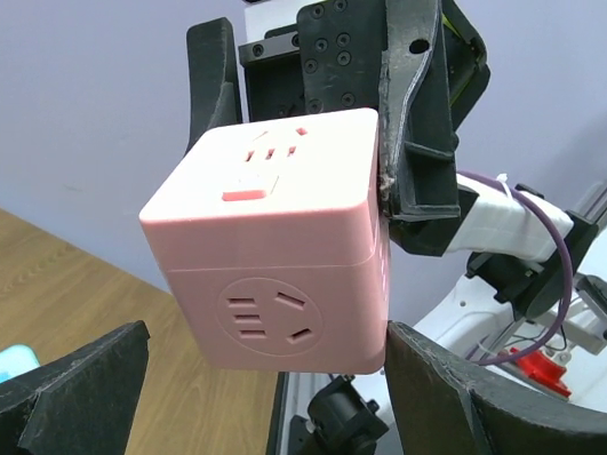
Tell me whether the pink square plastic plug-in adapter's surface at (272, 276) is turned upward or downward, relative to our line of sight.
Down.
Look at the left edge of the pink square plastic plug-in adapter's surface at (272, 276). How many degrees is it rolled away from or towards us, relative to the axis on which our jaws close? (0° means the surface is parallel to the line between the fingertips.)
Away by 12°.
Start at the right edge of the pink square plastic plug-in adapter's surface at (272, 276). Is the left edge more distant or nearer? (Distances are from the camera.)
More distant.
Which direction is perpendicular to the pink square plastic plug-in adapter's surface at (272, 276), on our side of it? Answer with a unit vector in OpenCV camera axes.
x=-0.17, y=0.56, z=-0.81
